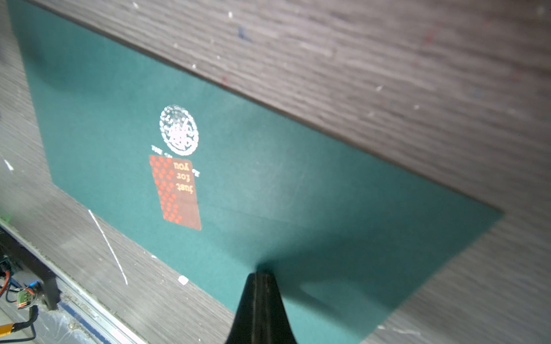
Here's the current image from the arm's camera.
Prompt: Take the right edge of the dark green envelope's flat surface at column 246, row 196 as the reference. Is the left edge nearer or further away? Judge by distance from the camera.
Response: further away

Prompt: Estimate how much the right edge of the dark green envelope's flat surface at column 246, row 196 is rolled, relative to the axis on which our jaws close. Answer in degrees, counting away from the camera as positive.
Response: -20

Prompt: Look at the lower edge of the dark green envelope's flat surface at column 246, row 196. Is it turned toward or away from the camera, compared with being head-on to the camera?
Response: away from the camera

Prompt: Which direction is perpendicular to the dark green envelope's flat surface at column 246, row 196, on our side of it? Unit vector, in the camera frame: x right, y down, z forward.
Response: x=-0.32, y=0.35, z=-0.88

